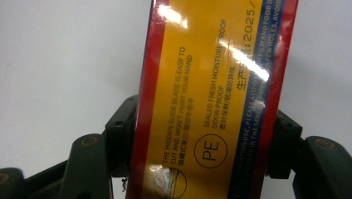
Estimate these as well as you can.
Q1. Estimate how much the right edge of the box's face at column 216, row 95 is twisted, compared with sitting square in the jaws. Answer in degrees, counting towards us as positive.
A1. 2

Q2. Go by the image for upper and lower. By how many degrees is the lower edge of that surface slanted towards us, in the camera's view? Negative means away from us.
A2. -5

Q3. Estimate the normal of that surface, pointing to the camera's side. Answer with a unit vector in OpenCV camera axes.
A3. x=-0.02, y=0.10, z=-0.99

